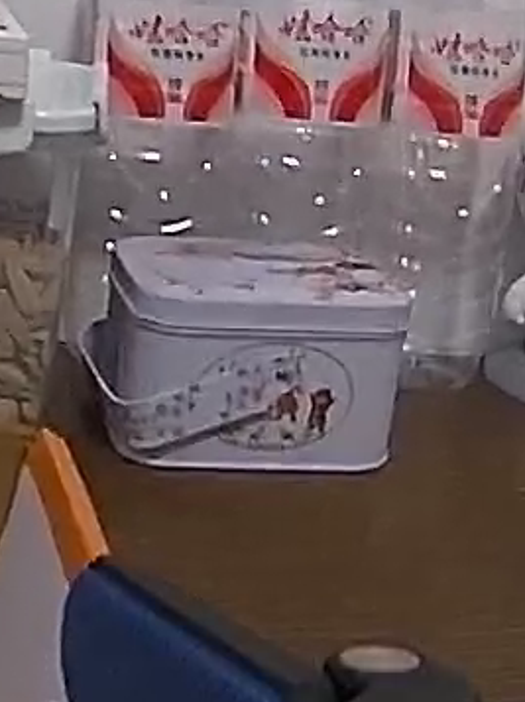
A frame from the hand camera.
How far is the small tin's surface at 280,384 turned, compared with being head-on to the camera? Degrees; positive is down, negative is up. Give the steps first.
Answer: Normal (right, down, forward): (0.31, 0.26, -0.91)
Result: 18
